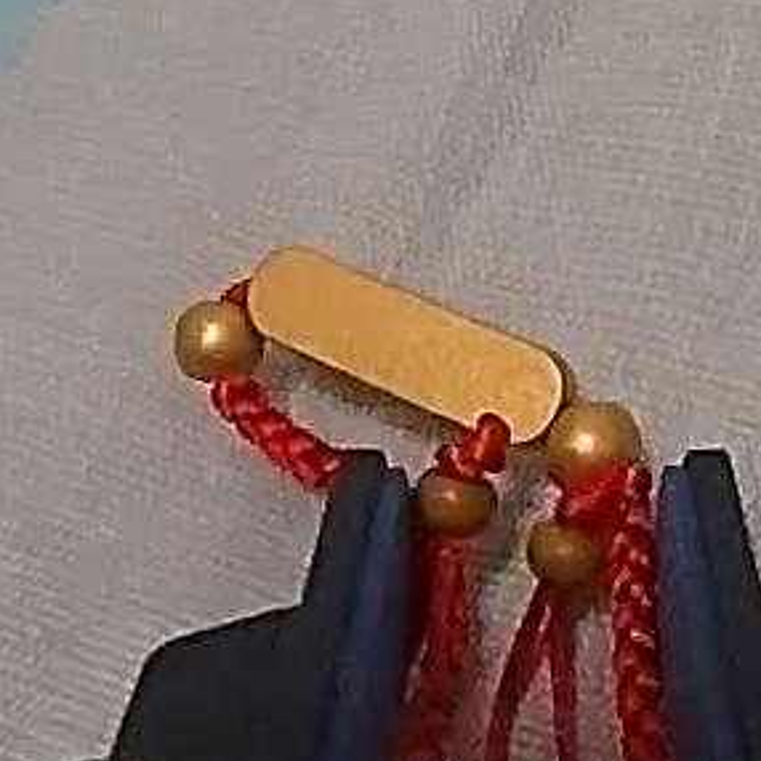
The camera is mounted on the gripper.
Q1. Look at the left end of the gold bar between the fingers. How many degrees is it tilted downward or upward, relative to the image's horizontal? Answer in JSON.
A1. {"direction": "up", "degrees": 22}

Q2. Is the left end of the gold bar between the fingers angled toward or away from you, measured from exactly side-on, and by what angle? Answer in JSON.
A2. {"direction": "away", "degrees": 24}

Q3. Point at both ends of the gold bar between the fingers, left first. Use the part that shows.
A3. (x=249, y=283) and (x=564, y=408)

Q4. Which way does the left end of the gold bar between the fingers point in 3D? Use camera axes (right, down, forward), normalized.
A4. x=-0.84, y=-0.34, z=0.41

